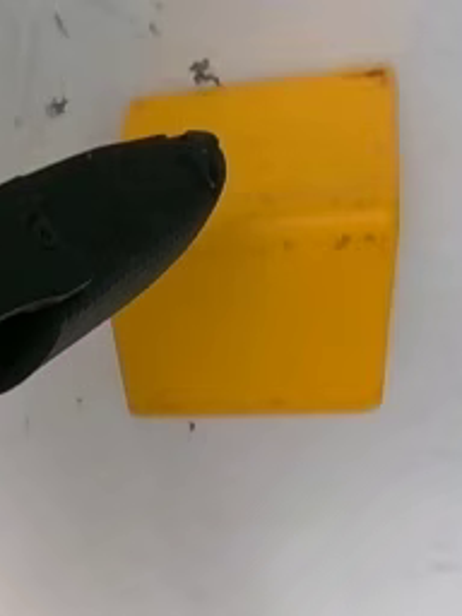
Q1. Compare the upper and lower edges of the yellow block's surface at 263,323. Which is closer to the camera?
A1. Upper.

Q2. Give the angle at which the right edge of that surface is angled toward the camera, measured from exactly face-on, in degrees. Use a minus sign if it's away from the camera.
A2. 2

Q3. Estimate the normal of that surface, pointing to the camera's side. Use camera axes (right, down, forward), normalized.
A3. x=-0.05, y=0.62, z=-0.78

